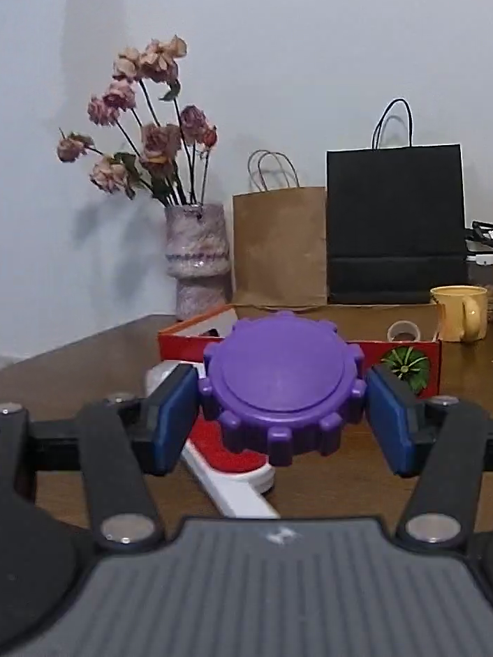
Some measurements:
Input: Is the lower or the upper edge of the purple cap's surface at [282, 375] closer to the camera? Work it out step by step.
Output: Normal (right, down, forward): [-0.05, -0.64, -0.77]
Result: Lower.
